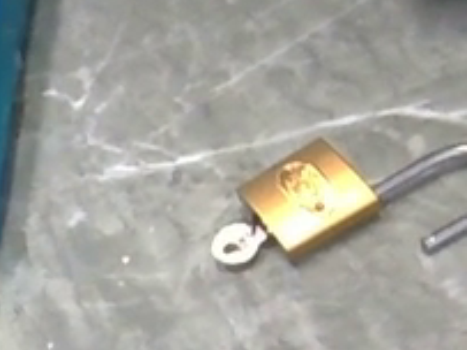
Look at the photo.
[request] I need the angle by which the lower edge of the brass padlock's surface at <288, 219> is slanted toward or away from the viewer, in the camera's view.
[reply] 31 degrees toward
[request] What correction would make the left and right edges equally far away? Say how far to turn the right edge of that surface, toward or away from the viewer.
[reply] Turn it 9 degrees away from the viewer
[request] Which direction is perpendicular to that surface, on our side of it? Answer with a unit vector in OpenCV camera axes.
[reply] x=-0.19, y=-0.54, z=-0.82
